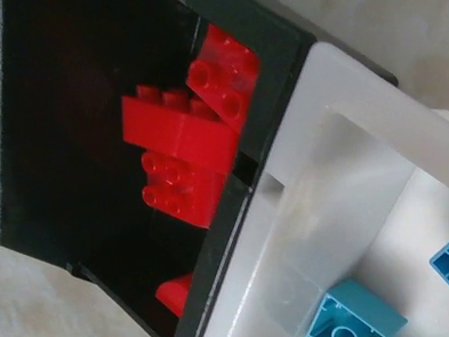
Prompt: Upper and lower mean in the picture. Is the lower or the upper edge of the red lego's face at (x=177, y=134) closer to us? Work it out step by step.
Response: Normal (right, down, forward): [-0.69, 0.14, -0.71]
Result: the upper edge

